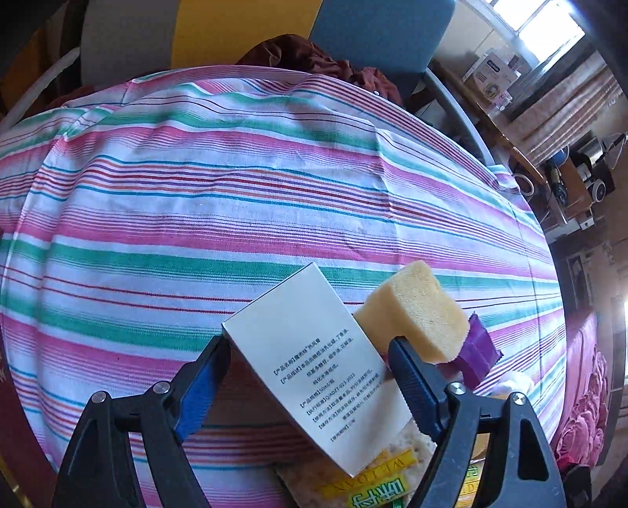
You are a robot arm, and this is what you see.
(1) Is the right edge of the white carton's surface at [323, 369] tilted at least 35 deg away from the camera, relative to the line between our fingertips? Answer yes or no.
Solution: no
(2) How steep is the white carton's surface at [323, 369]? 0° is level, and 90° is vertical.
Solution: 4 deg
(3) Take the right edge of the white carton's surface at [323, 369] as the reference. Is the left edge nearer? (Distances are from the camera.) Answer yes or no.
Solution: yes
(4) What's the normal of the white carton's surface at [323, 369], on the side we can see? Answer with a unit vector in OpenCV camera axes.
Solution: x=0.36, y=-0.40, z=-0.84
